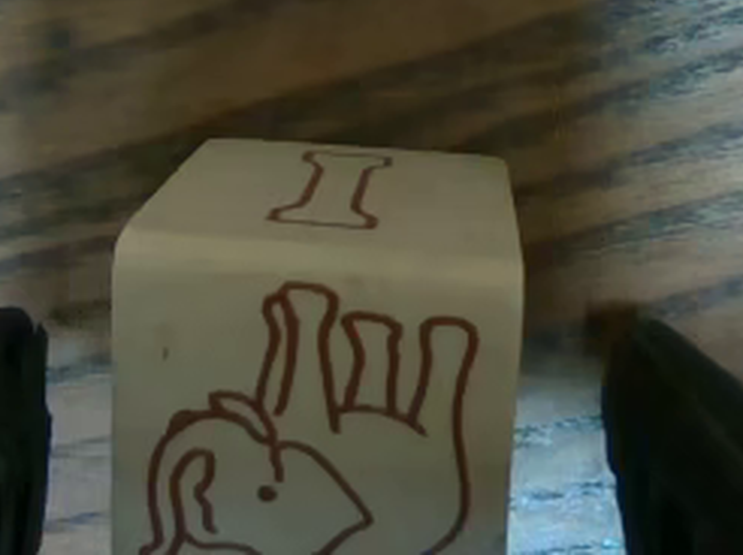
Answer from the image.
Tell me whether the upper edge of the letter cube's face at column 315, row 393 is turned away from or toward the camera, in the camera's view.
Toward
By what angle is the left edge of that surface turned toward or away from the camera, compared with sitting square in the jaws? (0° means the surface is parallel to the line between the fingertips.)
Away by 5 degrees
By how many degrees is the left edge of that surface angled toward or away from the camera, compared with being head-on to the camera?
Away by 8 degrees
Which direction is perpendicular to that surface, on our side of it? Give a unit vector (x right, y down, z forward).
(-0.07, 0.31, -0.95)
